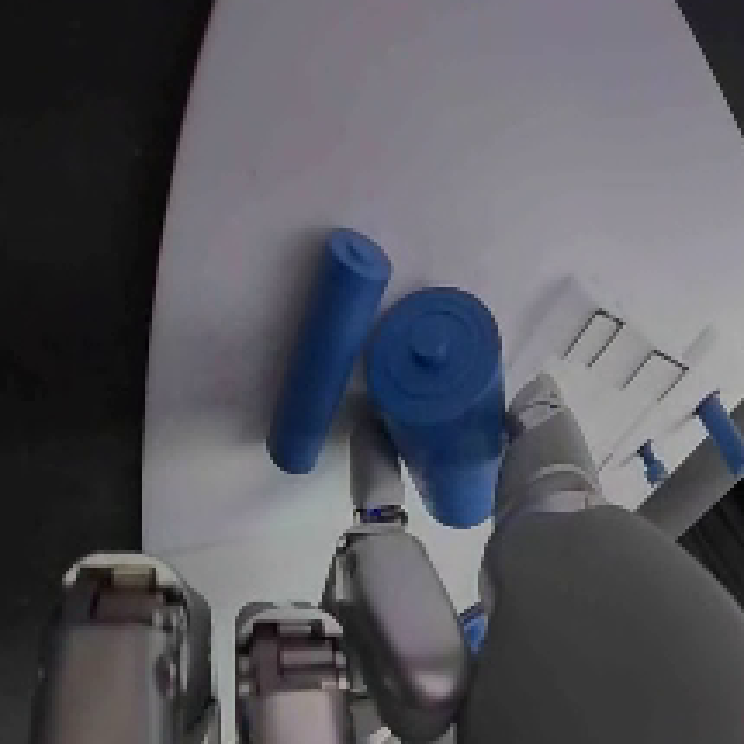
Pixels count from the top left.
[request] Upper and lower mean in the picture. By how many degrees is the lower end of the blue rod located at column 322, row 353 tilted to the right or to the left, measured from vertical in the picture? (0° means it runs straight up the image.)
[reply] 20 degrees to the left
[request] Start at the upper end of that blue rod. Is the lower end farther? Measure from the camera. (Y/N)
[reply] Y
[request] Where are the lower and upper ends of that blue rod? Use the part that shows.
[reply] column 284, row 470 and column 367, row 237
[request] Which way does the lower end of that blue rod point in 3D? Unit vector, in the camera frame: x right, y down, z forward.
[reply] x=-0.40, y=0.72, z=0.57
